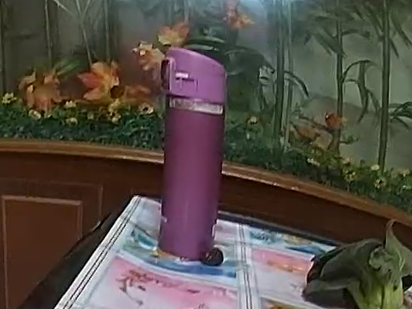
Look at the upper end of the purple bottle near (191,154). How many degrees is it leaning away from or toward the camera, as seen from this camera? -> toward by 8°
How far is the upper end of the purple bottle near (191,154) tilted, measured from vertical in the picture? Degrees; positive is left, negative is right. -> -3
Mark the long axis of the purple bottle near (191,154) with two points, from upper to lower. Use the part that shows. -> (192,49) and (183,259)
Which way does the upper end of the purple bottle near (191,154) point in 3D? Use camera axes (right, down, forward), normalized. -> x=0.11, y=-0.99, z=-0.12
